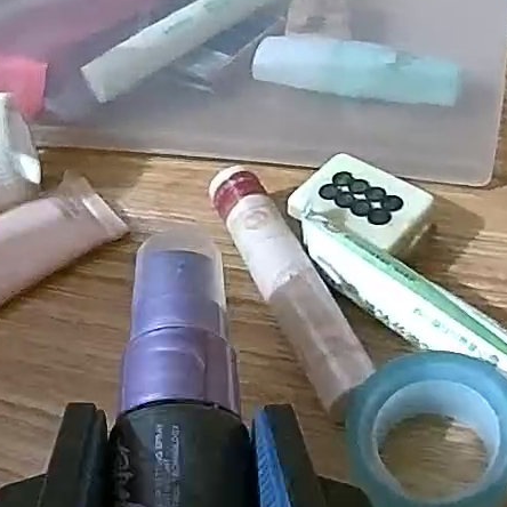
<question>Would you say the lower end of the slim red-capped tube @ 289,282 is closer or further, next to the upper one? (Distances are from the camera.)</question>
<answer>Closer.</answer>
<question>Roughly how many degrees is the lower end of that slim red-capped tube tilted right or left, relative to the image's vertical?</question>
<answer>30° right.</answer>
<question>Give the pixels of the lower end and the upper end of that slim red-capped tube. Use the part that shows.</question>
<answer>355,397 and 222,169</answer>
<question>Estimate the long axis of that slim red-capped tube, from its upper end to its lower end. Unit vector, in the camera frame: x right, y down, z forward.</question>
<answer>(0.36, 0.64, -0.68)</answer>
